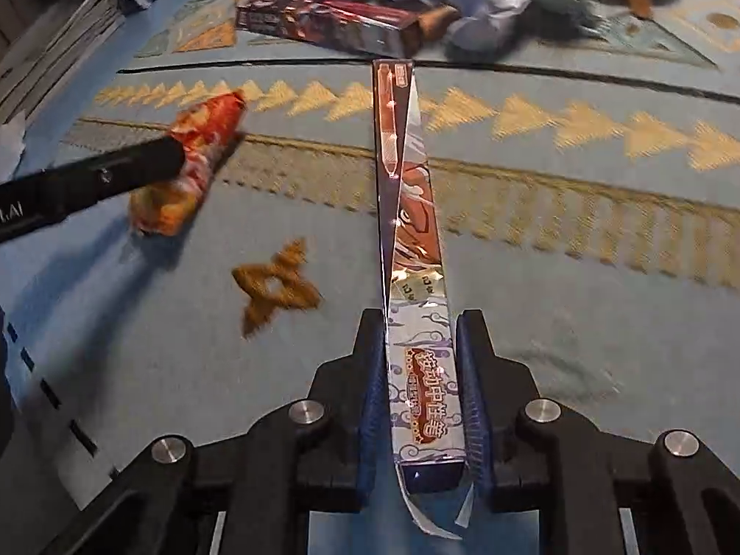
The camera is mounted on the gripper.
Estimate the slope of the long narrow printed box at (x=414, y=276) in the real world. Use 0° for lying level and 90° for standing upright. 4°
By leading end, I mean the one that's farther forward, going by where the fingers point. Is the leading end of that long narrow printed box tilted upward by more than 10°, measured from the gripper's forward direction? yes
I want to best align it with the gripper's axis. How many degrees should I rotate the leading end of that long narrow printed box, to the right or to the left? turn it 5° right
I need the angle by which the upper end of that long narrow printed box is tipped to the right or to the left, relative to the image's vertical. 5° left
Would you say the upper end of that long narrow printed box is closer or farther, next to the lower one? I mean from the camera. farther
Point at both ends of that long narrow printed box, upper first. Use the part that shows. (x=396, y=59) and (x=433, y=491)
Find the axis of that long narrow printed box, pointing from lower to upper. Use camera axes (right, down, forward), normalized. (-0.02, -0.85, 0.53)
